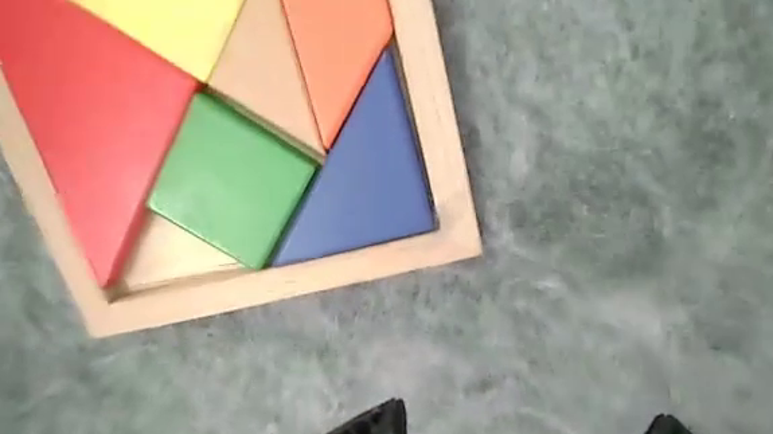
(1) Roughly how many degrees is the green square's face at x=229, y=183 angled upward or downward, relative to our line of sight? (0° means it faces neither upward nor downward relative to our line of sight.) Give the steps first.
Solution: Normal (right, down, forward): (-0.11, 0.19, -0.98)
Result: 9 degrees down
